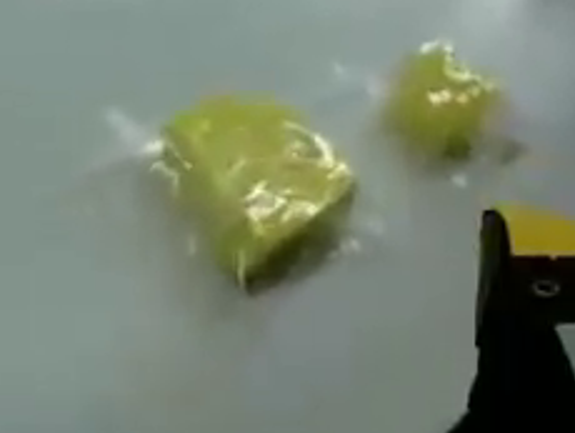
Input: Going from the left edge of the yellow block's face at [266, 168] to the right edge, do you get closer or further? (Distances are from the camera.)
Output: Further
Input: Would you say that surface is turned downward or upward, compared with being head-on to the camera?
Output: Upward
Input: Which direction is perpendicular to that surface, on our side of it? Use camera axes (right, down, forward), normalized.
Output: x=0.33, y=-0.54, z=-0.78
